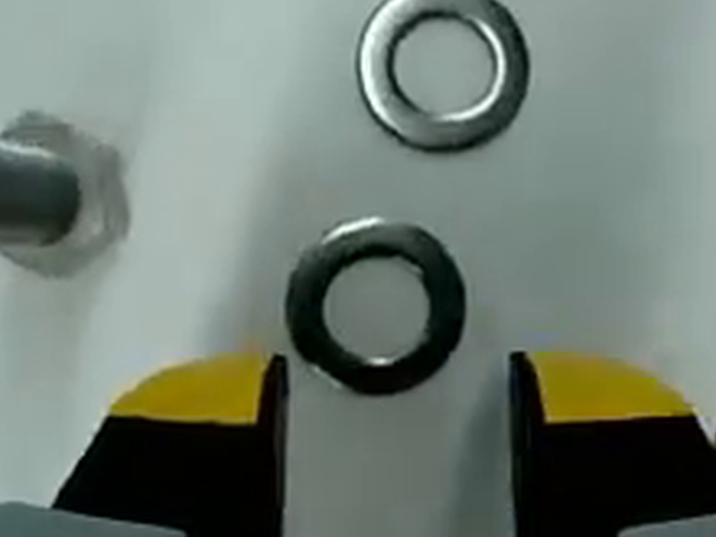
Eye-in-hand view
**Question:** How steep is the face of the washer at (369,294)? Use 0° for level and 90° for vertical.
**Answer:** 2°.

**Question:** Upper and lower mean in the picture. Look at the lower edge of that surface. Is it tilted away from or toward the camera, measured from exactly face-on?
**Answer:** Away from the camera.

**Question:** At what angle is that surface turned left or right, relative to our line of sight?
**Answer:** Right by 4°.

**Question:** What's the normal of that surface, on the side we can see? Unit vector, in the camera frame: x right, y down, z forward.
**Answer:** x=0.06, y=0.11, z=-0.99

